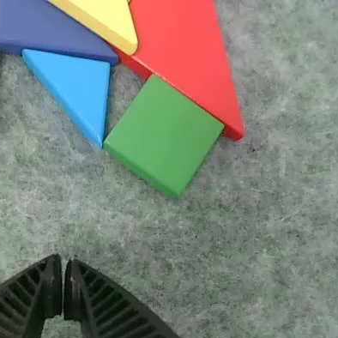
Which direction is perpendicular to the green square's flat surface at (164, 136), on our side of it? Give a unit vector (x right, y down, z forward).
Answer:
x=0.32, y=-0.24, z=-0.92
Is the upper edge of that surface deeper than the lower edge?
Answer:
Yep.
